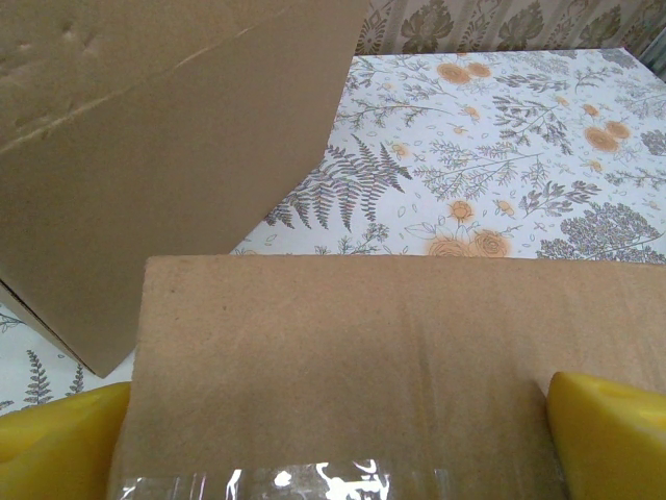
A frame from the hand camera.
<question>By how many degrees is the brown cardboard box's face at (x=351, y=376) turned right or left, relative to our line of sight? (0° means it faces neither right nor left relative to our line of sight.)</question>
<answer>12 degrees right.</answer>
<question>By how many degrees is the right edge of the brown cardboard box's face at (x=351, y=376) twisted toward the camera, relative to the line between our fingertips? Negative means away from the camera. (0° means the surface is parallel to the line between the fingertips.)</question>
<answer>-11</answer>
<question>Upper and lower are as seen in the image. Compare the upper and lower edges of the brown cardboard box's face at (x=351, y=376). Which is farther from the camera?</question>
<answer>The upper edge.</answer>
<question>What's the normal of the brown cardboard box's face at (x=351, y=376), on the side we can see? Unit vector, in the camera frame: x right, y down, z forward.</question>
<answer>x=0.16, y=-0.53, z=-0.83</answer>
